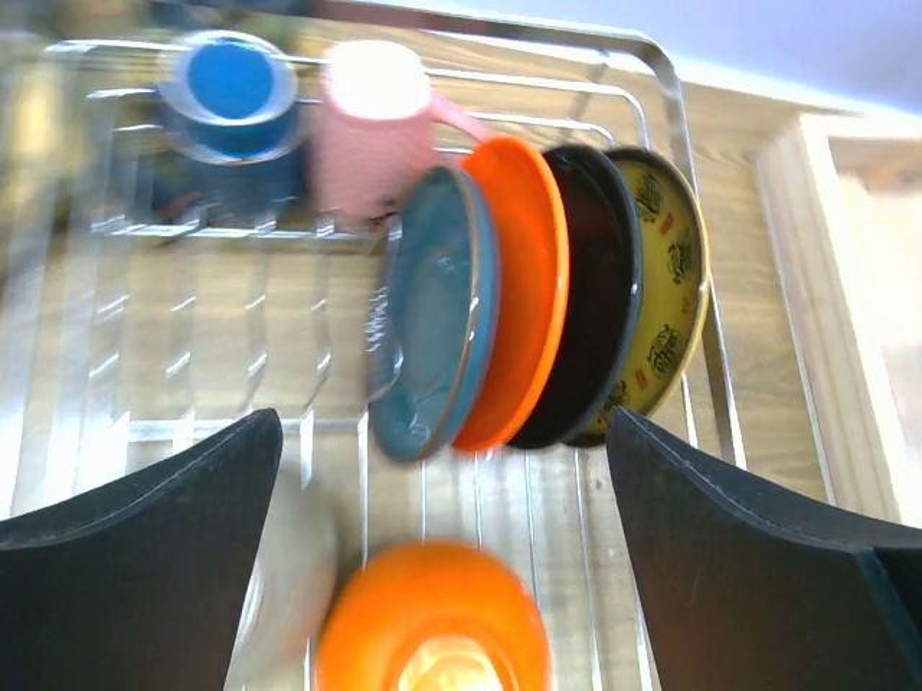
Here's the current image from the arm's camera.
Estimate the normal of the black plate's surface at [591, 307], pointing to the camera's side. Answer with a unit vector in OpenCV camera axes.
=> [-0.85, -0.10, -0.52]
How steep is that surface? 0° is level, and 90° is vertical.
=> 69 deg
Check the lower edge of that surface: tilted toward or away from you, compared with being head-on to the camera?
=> toward me
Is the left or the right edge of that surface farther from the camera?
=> the left edge
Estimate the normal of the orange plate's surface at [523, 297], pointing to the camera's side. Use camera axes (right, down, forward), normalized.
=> [-0.88, -0.12, -0.47]
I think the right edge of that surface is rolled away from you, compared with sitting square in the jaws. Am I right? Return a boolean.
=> false
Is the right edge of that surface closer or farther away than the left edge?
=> closer
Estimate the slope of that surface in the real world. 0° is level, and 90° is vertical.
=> 73 deg
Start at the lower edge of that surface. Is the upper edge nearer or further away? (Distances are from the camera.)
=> further away
